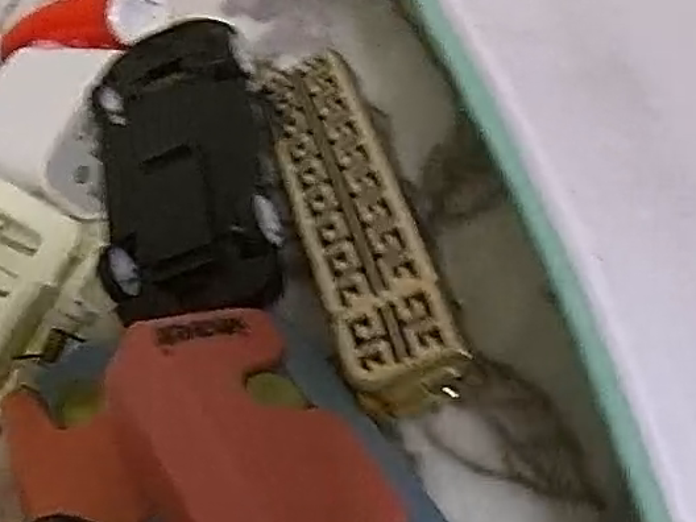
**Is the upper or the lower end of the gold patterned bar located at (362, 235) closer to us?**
the lower end

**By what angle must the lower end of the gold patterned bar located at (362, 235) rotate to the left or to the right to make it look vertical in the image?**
turn it 19 degrees to the left

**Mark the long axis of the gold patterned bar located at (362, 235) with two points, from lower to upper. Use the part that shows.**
(421, 414) and (298, 59)

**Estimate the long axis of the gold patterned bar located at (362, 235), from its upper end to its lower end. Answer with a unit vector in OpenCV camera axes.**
(0.25, 0.79, -0.56)

